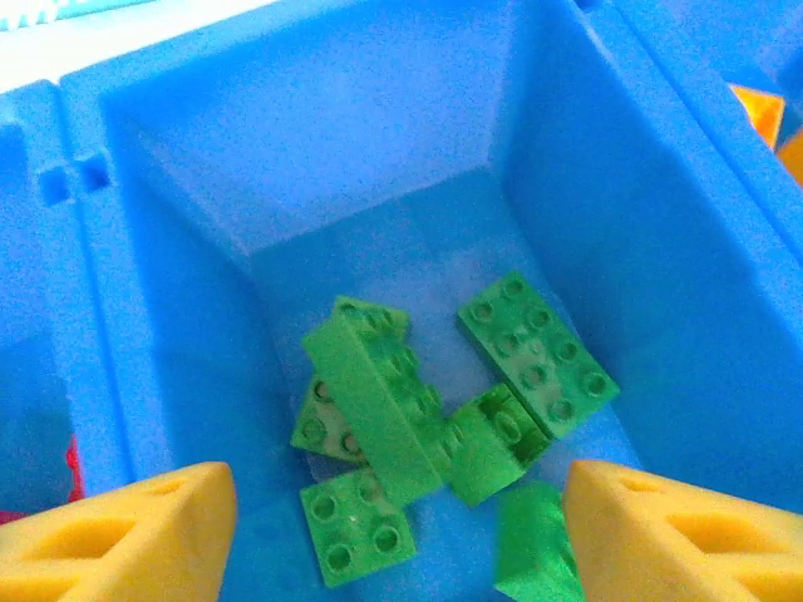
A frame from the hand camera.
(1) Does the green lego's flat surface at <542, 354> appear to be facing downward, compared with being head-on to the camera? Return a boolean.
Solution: false
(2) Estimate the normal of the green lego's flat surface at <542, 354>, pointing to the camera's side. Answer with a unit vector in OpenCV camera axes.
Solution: [-0.08, -0.31, -0.95]
